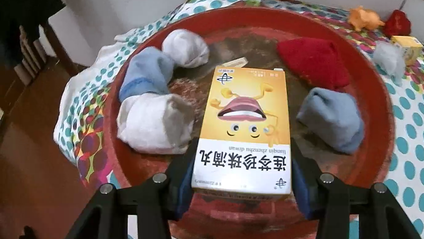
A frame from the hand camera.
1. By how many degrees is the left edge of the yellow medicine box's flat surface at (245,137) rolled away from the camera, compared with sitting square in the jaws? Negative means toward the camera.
0
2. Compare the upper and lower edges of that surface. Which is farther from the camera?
Upper
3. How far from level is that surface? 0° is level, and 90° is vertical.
3°
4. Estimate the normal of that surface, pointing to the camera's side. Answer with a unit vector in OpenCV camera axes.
x=-0.12, y=-0.48, z=-0.87
